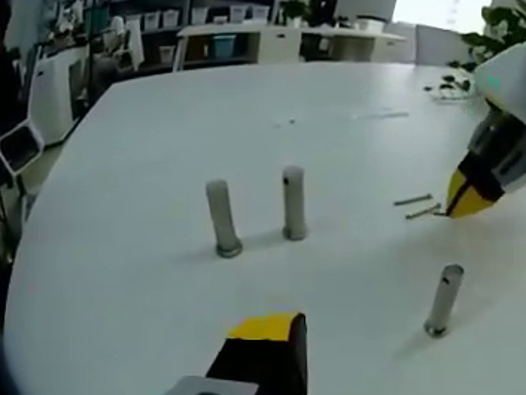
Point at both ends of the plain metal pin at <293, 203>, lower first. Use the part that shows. <295, 240> and <293, 166>
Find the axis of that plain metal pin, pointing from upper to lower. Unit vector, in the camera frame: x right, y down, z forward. (0.06, 0.85, 0.53)
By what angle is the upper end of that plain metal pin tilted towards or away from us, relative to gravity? 1 degree away
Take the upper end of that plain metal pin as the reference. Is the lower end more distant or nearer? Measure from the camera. more distant
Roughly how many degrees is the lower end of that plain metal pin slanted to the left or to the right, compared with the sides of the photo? 2 degrees right
